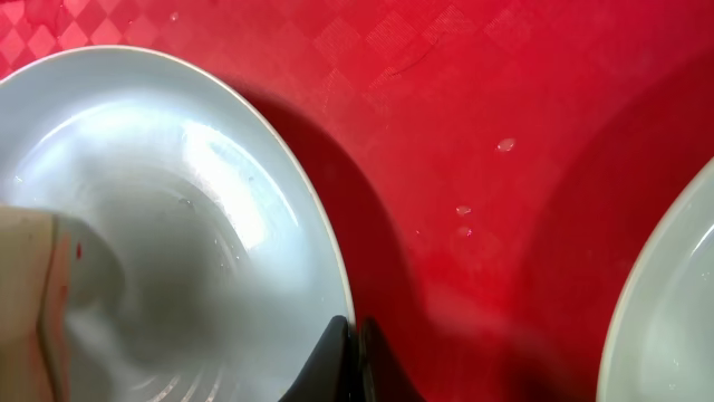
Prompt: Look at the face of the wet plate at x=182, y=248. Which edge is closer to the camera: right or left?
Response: right

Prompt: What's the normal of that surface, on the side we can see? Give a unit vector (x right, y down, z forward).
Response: x=-0.26, y=-0.01, z=-0.97

